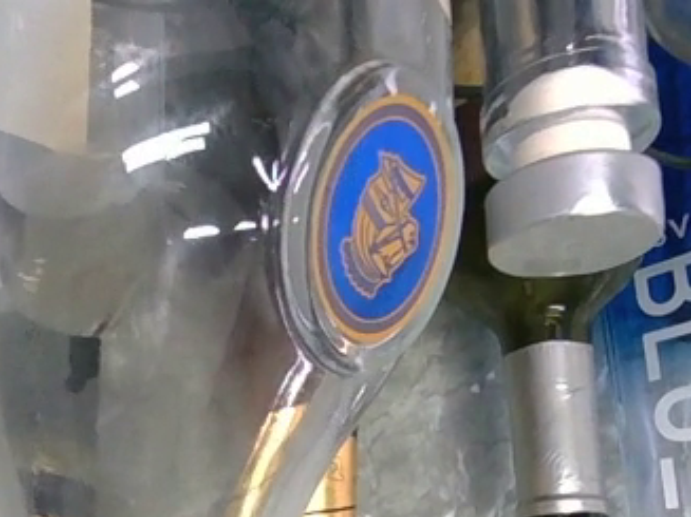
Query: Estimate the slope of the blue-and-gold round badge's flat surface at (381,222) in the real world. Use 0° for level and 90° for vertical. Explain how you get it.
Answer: Normal (right, down, forward): x=0.57, y=-0.07, z=-0.82
Up: x=0.54, y=-0.37, z=-0.76
Result: 18°
